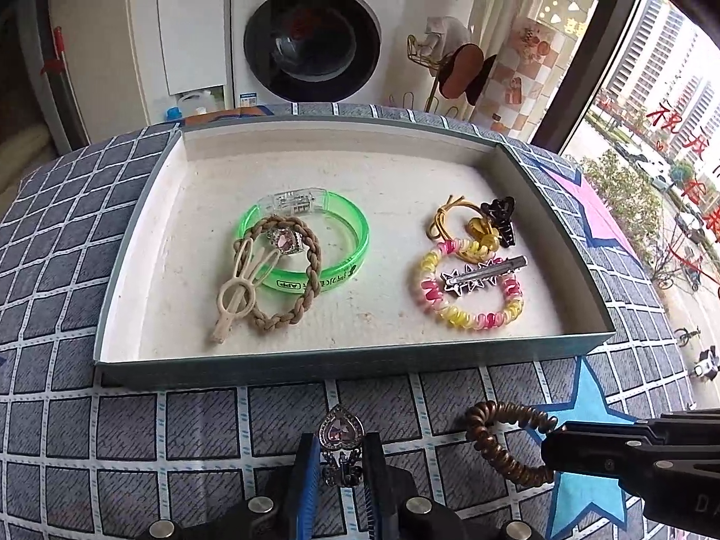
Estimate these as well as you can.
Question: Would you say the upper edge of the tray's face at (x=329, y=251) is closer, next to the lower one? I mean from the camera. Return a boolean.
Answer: false

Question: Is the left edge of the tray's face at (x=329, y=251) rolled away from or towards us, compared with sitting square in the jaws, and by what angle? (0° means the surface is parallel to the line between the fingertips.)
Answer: 5° towards

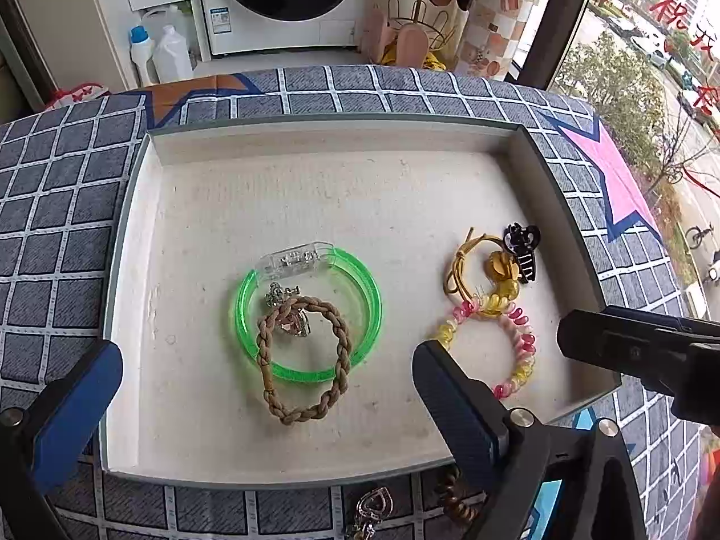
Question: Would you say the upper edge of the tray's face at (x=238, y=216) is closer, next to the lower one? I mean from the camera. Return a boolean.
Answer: false

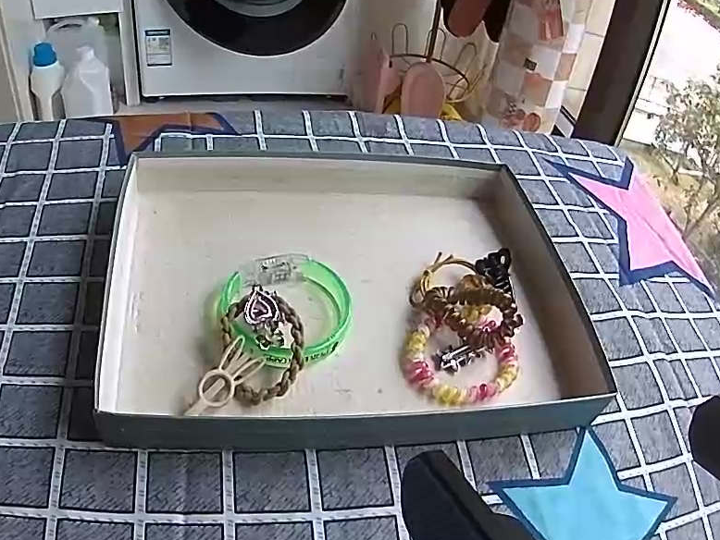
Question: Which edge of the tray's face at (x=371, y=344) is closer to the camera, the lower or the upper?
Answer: lower

